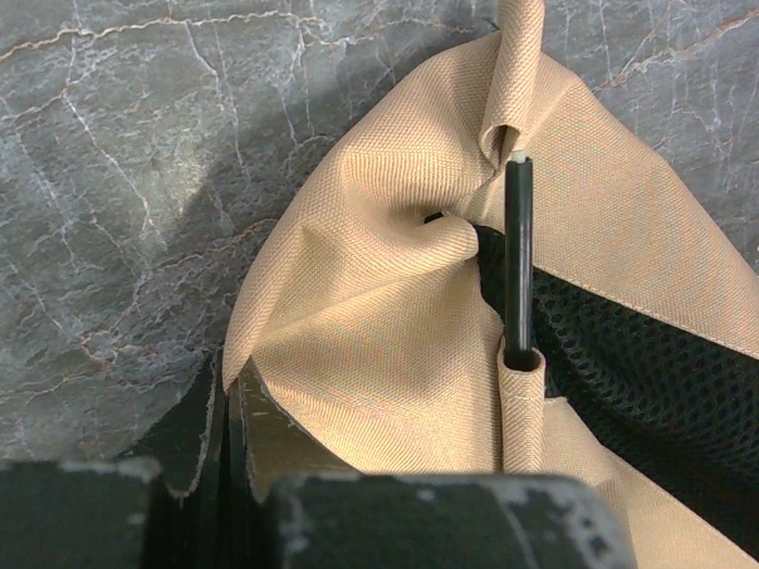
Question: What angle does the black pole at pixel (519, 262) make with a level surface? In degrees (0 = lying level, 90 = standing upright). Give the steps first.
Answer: Ends: lower (518, 370); upper (519, 152)
Axis, upper to lower (right, down, forward): x=0.07, y=0.95, z=0.29
Up: x=0.56, y=0.34, z=-0.76
Result: 8 degrees.

